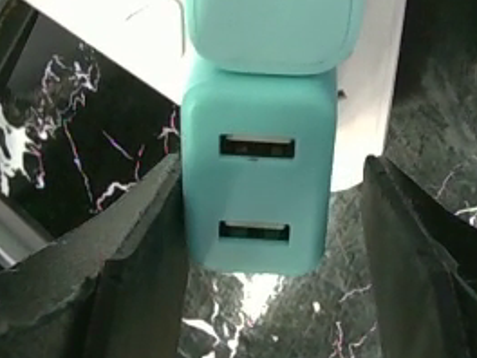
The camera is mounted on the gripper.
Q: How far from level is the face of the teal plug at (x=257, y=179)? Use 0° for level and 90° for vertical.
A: 30 deg
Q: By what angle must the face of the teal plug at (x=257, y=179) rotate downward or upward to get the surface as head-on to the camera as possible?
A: turn it up by 35 deg
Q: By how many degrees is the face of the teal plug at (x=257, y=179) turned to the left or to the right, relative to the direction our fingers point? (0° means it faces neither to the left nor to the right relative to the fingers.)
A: left by 3 deg
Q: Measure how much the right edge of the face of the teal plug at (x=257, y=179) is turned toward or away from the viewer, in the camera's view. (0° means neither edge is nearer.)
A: toward by 6 deg
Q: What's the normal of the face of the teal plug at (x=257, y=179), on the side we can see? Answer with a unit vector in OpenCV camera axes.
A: [-0.10, 0.57, -0.82]
